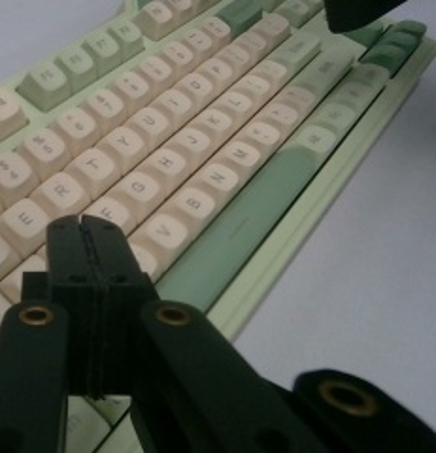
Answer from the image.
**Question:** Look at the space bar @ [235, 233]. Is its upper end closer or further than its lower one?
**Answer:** Further

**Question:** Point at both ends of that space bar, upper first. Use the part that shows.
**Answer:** [305, 152] and [172, 305]

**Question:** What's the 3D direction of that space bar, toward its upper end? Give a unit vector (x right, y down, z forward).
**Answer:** [0.47, -0.56, 0.68]

